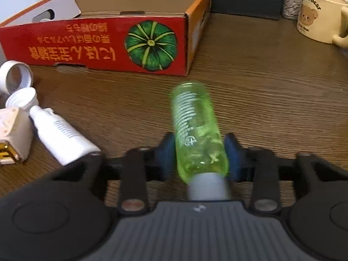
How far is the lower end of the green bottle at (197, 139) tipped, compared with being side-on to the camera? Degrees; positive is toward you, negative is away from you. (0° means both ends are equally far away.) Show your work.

Ends: lower (208, 195); upper (186, 82)
Axis, upper to lower (right, down, forward): [0.06, 0.70, -0.72]
Result: 46

